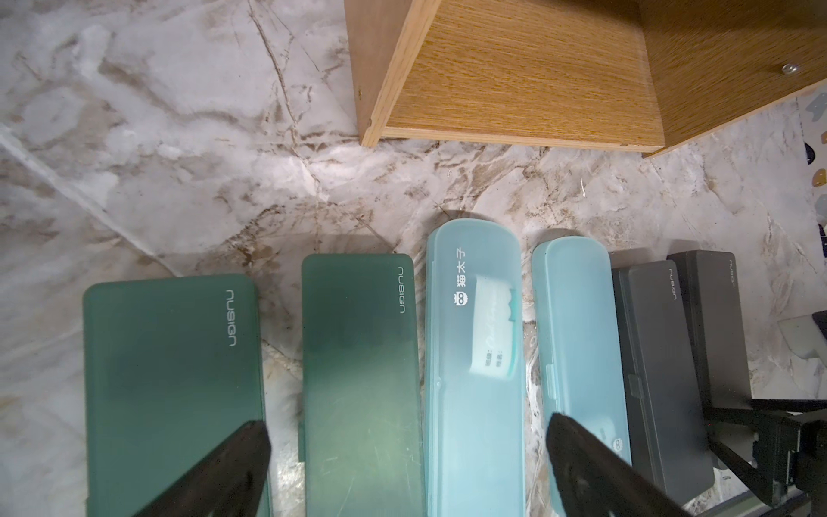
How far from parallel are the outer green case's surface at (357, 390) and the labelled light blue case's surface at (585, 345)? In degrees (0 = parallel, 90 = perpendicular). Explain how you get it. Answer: Normal (right, down, forward): (0.36, -0.14, -0.92)
Other normal: (0.33, -0.14, -0.93)
Result: 2°
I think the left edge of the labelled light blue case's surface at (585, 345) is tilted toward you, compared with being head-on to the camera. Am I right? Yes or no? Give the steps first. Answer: Normal (right, down, forward): (0.33, -0.14, -0.93)
Result: yes
